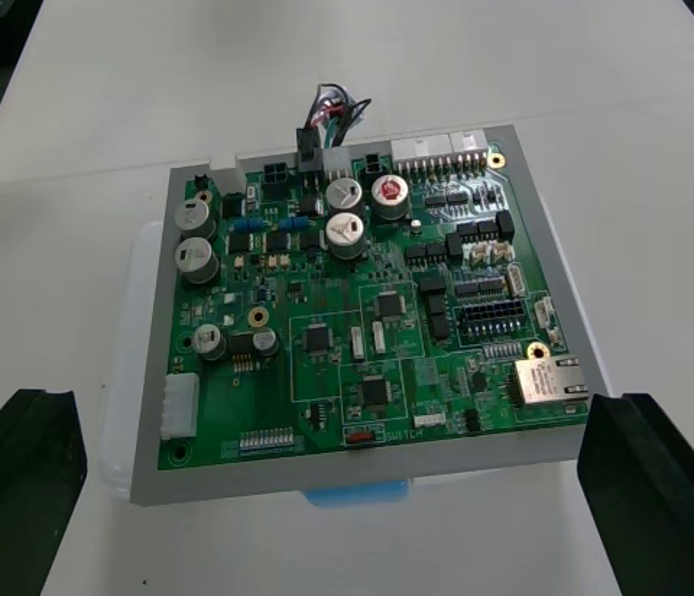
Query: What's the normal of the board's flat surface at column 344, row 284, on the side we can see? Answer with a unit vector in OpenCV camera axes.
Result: [-0.10, -0.38, -0.92]
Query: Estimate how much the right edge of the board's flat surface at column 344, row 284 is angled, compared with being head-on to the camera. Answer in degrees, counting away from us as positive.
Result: -7
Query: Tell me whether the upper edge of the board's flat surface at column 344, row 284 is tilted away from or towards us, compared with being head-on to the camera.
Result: away
